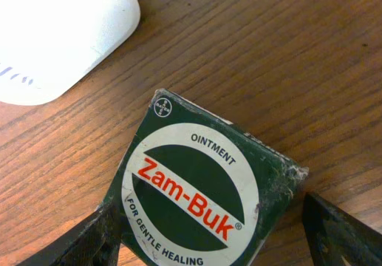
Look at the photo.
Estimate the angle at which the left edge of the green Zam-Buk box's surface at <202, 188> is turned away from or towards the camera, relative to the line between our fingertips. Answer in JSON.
{"direction": "away", "degrees": 17}
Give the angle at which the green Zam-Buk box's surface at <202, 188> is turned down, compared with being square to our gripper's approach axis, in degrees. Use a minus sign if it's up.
-31
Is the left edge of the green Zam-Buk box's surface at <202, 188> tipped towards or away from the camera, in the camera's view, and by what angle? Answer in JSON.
{"direction": "away", "degrees": 18}
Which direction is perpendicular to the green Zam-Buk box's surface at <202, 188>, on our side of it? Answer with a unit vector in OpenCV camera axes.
x=-0.35, y=-0.11, z=-0.93
